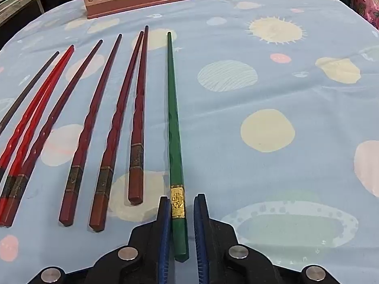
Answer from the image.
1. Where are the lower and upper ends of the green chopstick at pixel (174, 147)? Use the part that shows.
(181, 262) and (169, 32)
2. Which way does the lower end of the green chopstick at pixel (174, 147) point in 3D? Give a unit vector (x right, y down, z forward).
x=0.08, y=0.74, z=-0.67
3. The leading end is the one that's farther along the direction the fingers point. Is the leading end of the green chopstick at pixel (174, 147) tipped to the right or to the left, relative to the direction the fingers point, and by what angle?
4 degrees to the left
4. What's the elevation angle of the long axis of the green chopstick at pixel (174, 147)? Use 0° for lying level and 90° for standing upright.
1 degree
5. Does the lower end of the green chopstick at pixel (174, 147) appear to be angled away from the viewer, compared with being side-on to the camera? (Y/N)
N
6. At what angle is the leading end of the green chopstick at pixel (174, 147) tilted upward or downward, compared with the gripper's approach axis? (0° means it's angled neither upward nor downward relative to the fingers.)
33 degrees upward
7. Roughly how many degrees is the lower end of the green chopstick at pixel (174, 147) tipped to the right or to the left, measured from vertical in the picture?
3 degrees to the right
